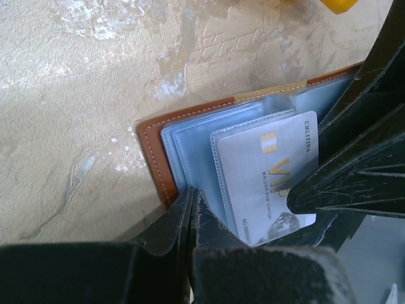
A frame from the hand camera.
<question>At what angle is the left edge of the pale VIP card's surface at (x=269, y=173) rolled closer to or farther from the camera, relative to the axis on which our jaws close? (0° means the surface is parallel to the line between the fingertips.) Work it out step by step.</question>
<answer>Normal (right, down, forward): [0.03, 0.41, -0.91]
Line between the fingertips: [1.00, 0.00, 0.00]
Result: 2 deg closer to the camera</answer>
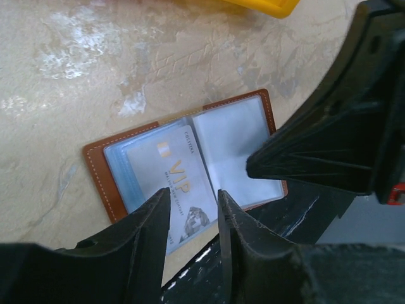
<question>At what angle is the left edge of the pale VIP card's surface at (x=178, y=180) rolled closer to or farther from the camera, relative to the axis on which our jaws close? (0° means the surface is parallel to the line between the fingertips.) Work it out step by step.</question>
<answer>Normal (right, down, forward): [0.55, 0.04, -0.83]
Line between the fingertips: [1.00, 0.00, 0.00]
Result: 33 deg closer to the camera</answer>
